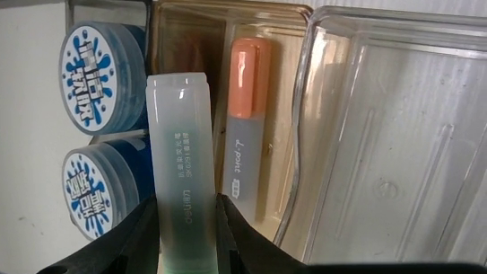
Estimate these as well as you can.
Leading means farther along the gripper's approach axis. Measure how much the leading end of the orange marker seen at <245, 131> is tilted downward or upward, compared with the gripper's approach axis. 59° upward.
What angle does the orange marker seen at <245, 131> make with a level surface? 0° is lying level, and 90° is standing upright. 3°.
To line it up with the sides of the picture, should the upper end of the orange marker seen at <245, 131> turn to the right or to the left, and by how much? Turn it 3° to the left.
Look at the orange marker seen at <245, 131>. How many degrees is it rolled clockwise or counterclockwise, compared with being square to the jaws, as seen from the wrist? 2° clockwise.
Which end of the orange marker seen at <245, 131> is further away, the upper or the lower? The lower end.
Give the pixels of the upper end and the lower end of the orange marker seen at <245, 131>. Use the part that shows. <251, 37> and <240, 222>
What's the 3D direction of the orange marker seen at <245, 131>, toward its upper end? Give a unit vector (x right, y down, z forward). (0.05, -0.96, -0.26)
